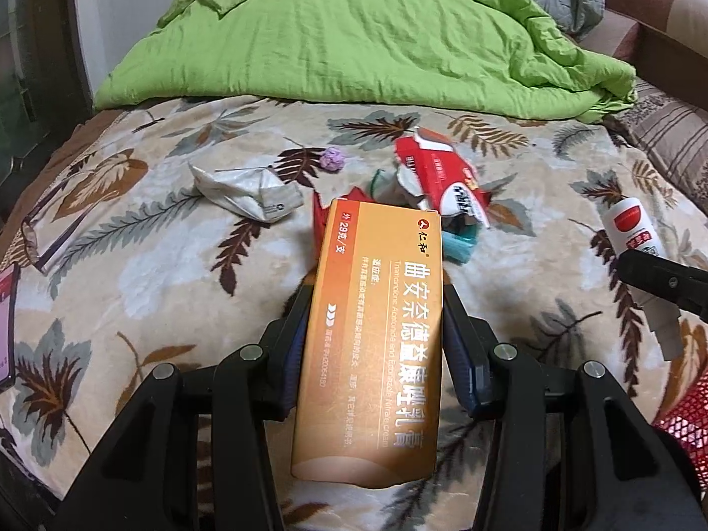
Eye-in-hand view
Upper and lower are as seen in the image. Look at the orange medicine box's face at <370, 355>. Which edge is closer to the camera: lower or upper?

lower

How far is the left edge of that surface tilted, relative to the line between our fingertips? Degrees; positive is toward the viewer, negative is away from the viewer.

10

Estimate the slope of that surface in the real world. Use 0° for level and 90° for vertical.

16 degrees

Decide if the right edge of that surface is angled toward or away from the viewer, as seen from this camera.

away

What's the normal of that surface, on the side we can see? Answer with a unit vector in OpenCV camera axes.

[0.12, -0.42, -0.90]

